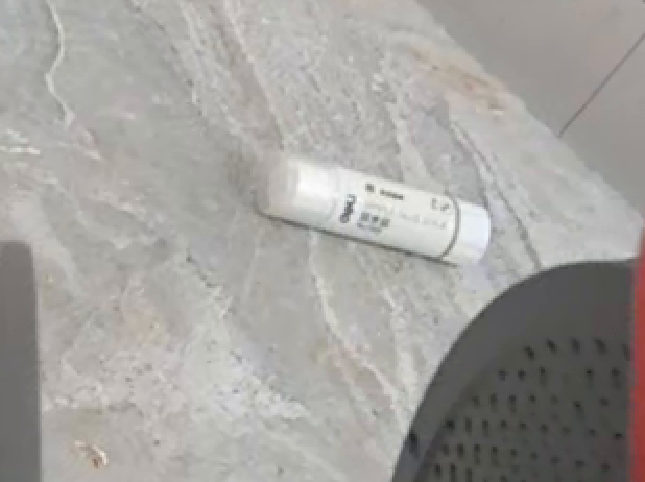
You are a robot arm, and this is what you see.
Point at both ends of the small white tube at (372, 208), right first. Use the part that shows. (488, 241) and (261, 177)
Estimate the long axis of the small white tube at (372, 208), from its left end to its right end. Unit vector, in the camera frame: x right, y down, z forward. (0.87, 0.22, 0.43)
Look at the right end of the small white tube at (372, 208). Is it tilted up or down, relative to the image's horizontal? Down.
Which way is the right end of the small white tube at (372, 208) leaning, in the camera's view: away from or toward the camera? Away from the camera.
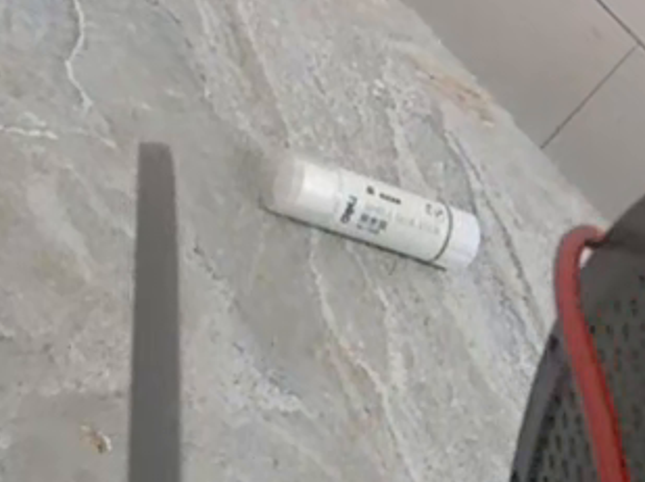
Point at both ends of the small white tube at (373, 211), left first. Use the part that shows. (269, 178) and (480, 246)
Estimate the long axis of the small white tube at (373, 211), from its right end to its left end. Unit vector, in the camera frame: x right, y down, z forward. (-0.86, -0.24, -0.45)
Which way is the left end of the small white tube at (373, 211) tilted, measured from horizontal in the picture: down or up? Up.
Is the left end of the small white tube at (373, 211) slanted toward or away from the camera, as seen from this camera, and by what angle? Toward the camera by 29 degrees.
